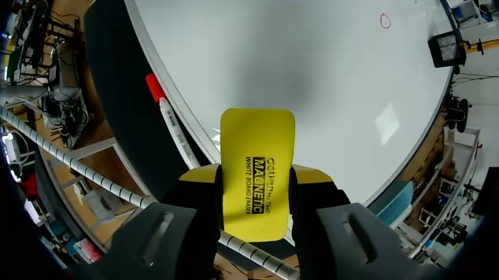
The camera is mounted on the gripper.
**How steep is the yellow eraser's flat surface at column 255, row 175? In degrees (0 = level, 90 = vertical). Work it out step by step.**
Normal (right, down, forward): [-0.05, 0.15, -0.99]
Up: [0.01, 0.27, -0.96]
Result: 8 degrees

